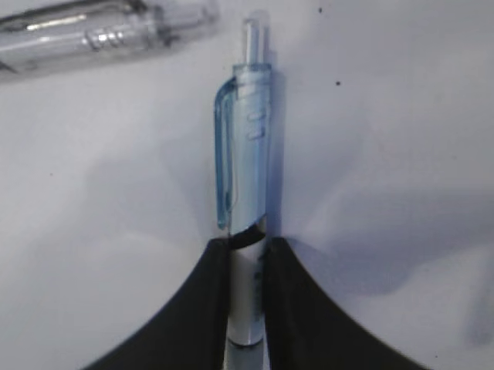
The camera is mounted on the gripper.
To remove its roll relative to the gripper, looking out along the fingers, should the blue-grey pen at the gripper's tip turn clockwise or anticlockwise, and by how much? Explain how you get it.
Ends: upper <244, 19>; lower <244, 345>
Axis, lower to upper (right, down, forward): [0.00, -0.98, -0.22]
Fingers: [-0.02, -0.45, 0.89]
Result: 0 deg
